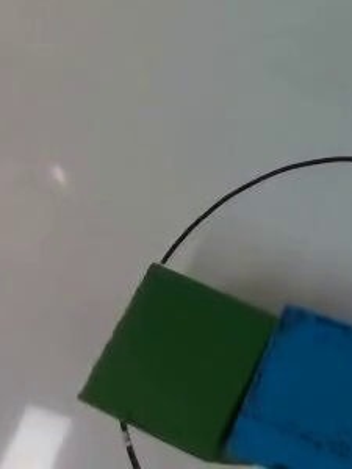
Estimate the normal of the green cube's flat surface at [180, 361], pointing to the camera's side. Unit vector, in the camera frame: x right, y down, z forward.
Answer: [-0.39, -0.29, -0.88]
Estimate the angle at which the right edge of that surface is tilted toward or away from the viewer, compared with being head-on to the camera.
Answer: 23 deg toward
